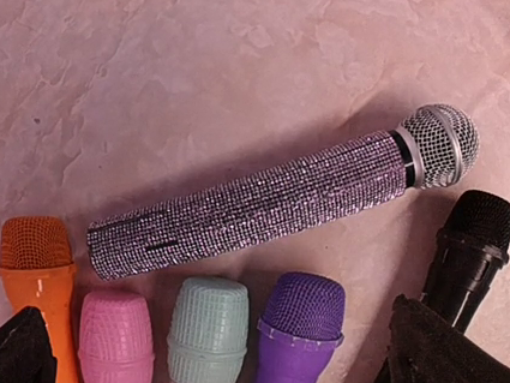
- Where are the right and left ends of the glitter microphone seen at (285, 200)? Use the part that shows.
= (475, 129) and (90, 256)
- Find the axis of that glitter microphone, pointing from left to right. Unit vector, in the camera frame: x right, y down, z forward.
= (0.95, -0.30, 0.01)
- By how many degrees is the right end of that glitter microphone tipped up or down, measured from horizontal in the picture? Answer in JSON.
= {"direction": "up", "degrees": 18}
